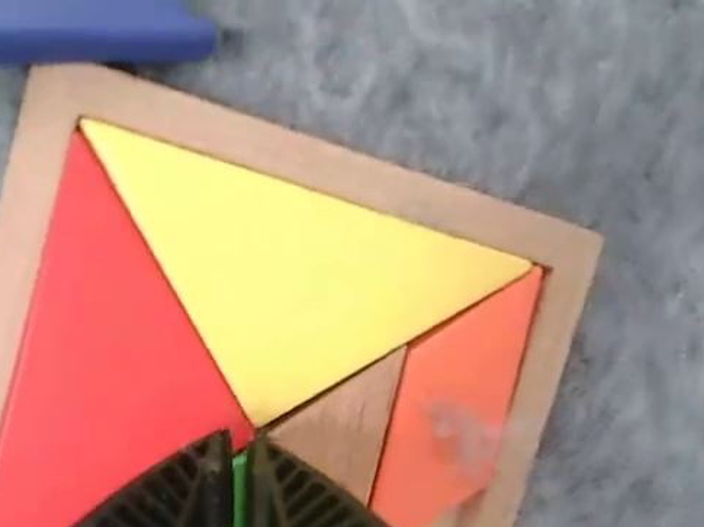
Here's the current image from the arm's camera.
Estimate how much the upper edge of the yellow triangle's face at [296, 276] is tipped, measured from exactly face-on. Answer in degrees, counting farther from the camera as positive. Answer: -1
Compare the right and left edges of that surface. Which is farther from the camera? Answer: right
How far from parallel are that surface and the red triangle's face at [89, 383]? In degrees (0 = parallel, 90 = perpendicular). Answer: 1 degree
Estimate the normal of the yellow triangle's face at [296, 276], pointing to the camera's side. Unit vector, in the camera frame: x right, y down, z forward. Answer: x=0.29, y=0.00, z=-0.96
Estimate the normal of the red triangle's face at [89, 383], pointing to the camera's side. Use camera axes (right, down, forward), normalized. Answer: x=0.31, y=-0.02, z=-0.95
